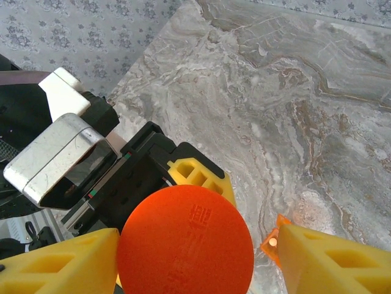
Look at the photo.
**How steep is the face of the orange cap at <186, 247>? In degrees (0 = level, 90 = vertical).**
28°

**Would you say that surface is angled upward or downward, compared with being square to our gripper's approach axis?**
up

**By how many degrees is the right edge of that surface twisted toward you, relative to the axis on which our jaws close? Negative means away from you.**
-2

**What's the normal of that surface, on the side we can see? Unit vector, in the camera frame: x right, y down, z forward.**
[0.01, -0.30, -0.95]

